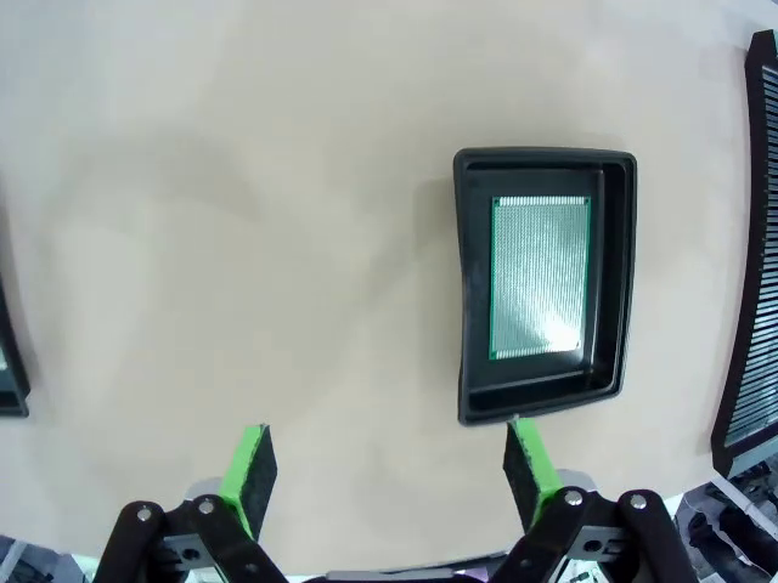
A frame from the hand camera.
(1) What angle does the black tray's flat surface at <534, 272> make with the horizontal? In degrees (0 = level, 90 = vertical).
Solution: 0°
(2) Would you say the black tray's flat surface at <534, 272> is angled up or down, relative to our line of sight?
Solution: down
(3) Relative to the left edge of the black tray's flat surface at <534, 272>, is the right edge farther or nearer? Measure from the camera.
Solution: farther
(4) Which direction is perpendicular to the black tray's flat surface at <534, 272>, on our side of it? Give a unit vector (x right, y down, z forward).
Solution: x=0.11, y=0.26, z=-0.96
